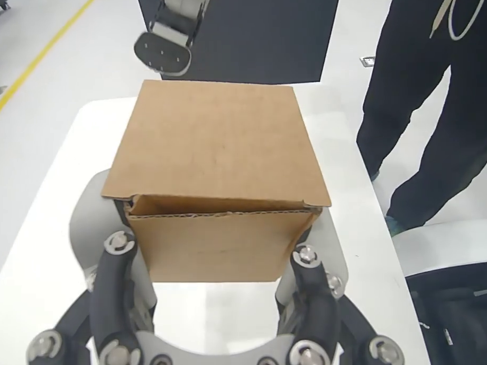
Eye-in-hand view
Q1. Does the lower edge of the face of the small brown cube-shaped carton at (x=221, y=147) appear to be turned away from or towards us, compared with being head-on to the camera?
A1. Towards.

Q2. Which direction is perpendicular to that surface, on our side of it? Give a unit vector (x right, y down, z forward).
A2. x=0.13, y=-0.62, z=-0.77

